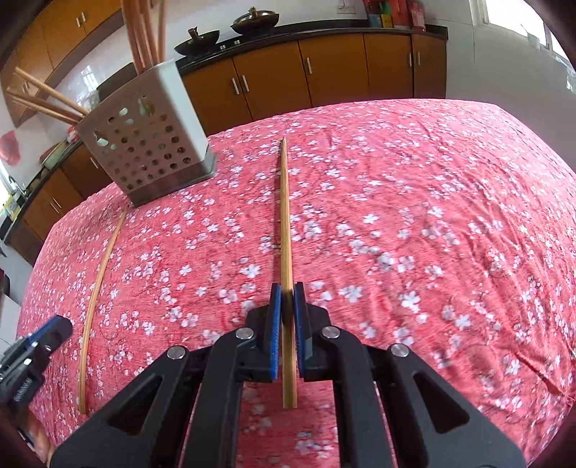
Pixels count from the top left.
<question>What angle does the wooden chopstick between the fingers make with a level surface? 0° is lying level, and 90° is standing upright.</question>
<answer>1°.</answer>
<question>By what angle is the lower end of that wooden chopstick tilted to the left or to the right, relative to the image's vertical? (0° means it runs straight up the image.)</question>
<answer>1° to the right.</answer>
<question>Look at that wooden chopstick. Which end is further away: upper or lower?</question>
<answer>The upper end.</answer>
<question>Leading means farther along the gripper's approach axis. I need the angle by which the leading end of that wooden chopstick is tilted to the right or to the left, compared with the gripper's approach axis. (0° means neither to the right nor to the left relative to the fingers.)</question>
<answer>2° to the left.</answer>
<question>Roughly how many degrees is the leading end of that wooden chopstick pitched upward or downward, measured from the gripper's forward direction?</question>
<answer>35° upward.</answer>
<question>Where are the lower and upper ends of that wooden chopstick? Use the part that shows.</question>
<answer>(290, 408) and (283, 138)</answer>
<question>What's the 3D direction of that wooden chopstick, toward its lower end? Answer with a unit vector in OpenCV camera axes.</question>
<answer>[0.03, 0.77, -0.64]</answer>
